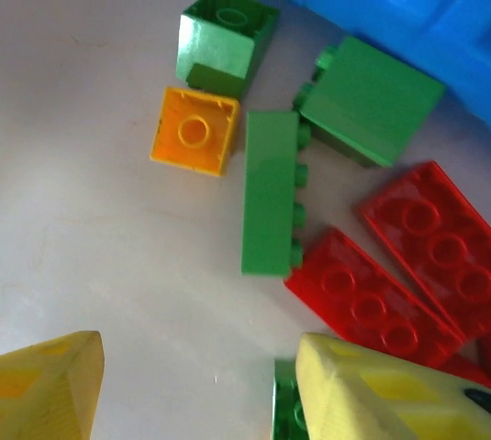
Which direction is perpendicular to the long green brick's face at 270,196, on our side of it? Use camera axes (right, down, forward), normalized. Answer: [-0.08, 0.09, -0.99]
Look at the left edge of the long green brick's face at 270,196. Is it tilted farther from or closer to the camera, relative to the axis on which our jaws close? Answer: farther
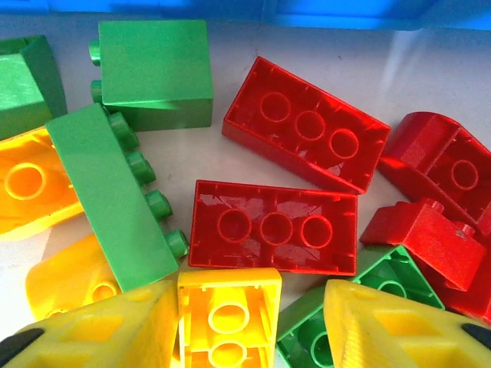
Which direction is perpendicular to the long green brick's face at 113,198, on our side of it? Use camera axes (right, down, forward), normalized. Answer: [0.11, -0.13, -0.98]
